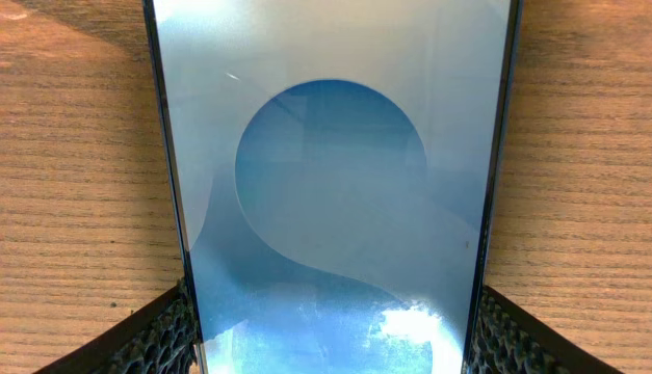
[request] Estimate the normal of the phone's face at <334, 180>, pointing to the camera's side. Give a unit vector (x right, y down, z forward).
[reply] x=-0.04, y=0.28, z=-0.96
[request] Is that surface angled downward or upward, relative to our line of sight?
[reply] down
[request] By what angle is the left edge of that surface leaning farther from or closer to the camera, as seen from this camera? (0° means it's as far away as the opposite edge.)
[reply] farther by 1°
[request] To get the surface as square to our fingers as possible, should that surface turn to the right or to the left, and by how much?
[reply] 0°
